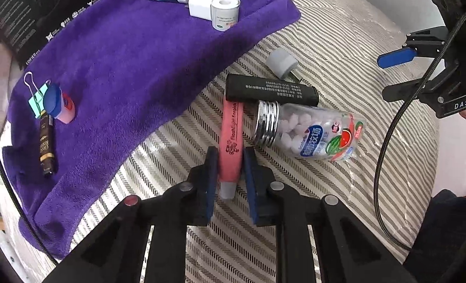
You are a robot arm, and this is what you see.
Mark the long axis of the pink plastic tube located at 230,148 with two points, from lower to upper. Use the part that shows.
227,201 and 234,95
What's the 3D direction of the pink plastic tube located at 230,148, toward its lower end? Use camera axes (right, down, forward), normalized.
(-0.06, 0.98, -0.17)
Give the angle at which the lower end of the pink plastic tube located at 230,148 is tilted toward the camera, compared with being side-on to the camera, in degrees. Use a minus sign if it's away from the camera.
8
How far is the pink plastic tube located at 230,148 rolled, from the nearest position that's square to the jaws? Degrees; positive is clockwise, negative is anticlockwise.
4
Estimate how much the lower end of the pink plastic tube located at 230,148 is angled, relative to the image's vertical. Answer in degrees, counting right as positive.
-3
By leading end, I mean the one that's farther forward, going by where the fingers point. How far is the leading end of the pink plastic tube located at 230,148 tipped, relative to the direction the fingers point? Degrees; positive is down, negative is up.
-53
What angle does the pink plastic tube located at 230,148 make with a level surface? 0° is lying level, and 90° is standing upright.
5°
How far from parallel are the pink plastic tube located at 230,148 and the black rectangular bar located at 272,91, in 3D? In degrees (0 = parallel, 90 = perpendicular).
87°
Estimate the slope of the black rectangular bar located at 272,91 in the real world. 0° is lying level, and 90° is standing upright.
8°
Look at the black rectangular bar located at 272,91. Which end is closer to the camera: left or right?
The left end
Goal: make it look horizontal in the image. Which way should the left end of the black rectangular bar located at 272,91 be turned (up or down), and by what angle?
Turn it down by 6°
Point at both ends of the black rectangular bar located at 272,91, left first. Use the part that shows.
225,86 and 319,96
